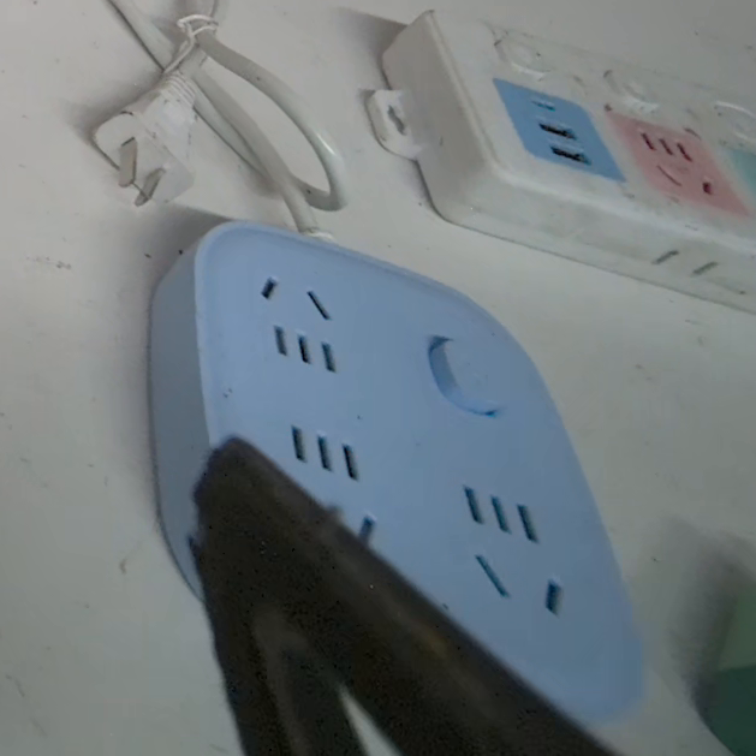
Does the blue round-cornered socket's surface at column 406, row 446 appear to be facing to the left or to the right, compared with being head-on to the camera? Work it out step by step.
Normal (right, down, forward): (0.59, -0.44, -0.67)
Result: right
